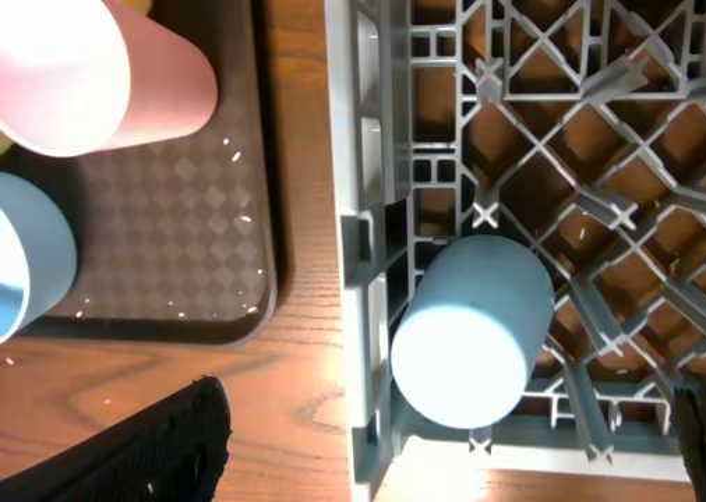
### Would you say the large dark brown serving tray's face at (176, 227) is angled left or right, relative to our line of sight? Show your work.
Normal (right, down, forward): [-0.29, 0.23, -0.93]
Result: left

